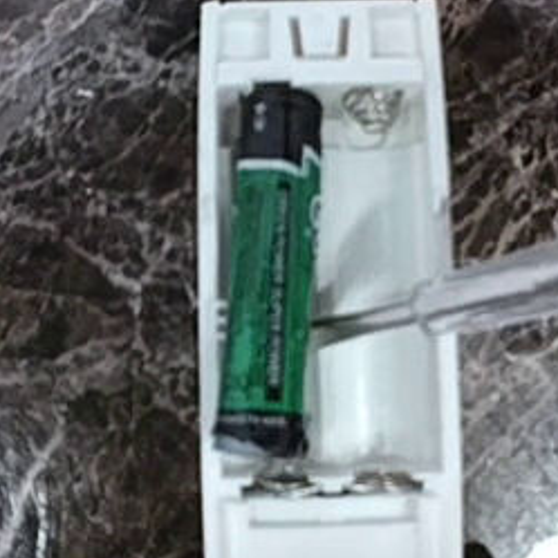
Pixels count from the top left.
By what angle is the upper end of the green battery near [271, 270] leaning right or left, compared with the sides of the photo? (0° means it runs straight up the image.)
right by 3°

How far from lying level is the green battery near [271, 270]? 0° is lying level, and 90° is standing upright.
5°

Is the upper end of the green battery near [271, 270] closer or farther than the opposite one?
farther

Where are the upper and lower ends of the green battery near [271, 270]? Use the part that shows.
[283, 84] and [261, 456]

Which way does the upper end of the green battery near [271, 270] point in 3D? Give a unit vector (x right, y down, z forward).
[0.06, -0.98, 0.19]

